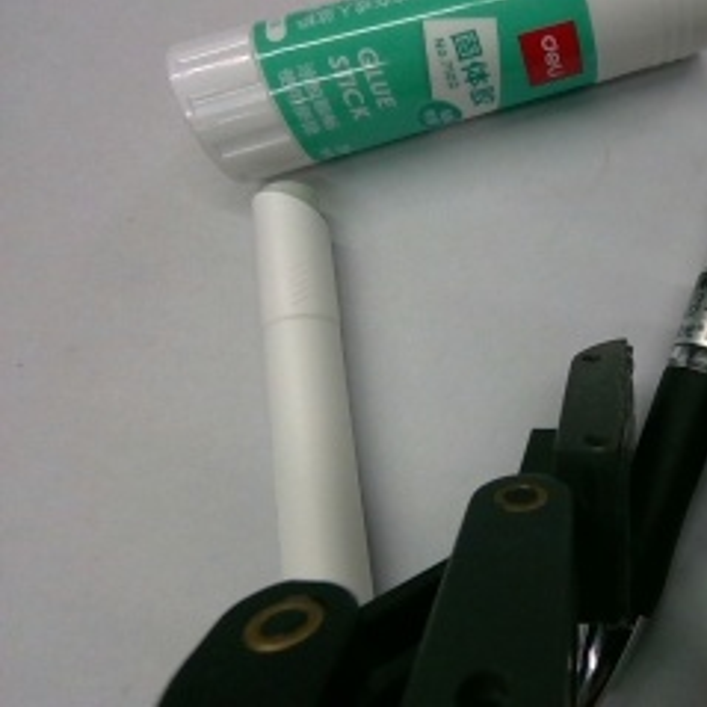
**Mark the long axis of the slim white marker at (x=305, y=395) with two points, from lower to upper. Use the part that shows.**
(x=328, y=610) and (x=283, y=181)

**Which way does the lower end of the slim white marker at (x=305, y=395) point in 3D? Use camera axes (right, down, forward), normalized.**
[0.11, 0.93, -0.34]

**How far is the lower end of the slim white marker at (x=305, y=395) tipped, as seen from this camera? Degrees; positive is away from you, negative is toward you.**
-18

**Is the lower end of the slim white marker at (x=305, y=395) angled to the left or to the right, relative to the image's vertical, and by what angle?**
6° right

